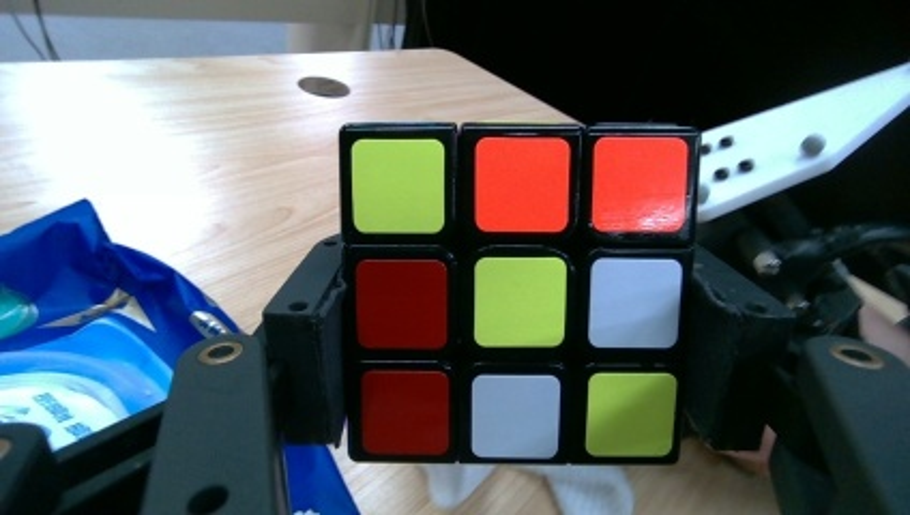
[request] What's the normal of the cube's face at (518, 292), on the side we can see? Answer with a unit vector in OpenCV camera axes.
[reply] [-0.04, 0.08, -1.00]
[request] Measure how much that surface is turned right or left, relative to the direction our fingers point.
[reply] Left by 2°.
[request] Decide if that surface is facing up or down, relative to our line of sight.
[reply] Down.
